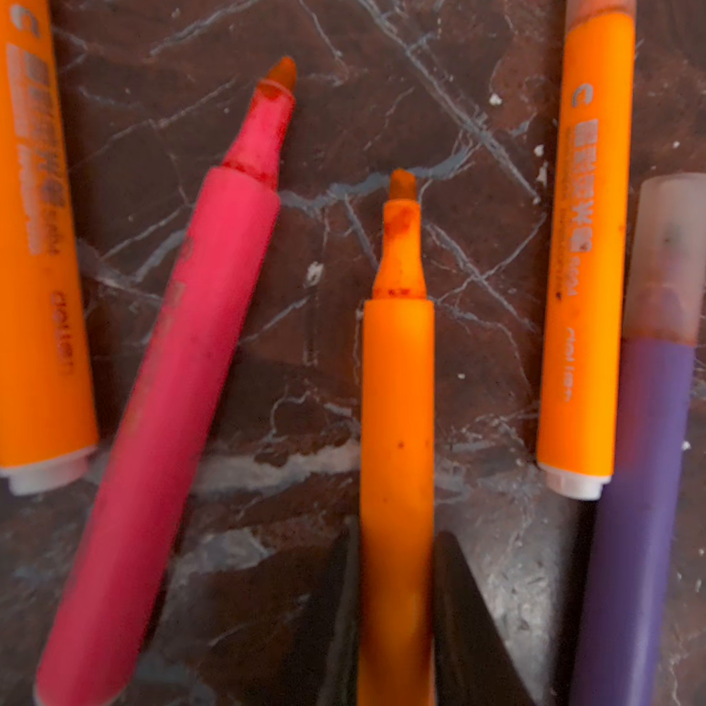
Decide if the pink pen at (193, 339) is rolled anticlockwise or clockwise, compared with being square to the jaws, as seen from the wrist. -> clockwise
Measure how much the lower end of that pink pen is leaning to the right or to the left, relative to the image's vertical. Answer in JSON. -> {"direction": "left", "degrees": 18}
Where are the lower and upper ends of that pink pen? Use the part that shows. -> (73, 705) and (287, 56)
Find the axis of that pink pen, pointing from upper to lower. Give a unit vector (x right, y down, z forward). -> x=-0.30, y=0.95, z=0.03
